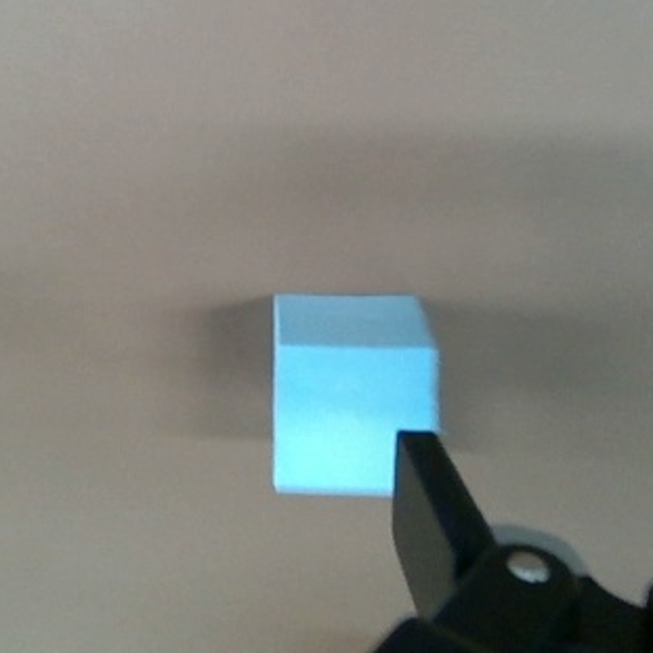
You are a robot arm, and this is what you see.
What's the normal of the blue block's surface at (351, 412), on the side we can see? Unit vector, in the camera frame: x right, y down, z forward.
(0.06, 0.31, -0.95)
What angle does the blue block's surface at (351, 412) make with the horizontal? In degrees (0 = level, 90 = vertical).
4°.
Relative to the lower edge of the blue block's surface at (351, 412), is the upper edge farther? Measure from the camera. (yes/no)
No.
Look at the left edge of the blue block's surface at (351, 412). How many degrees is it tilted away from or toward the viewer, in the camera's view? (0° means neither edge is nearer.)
Toward by 5°.
